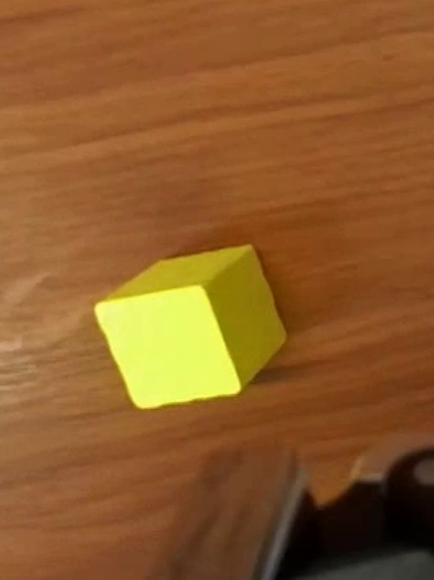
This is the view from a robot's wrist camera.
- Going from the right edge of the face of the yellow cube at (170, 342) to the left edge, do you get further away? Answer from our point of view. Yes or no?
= yes
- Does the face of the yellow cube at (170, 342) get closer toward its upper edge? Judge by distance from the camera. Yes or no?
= yes
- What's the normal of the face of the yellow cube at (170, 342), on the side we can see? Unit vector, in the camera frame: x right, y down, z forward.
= (-0.40, 0.33, -0.86)
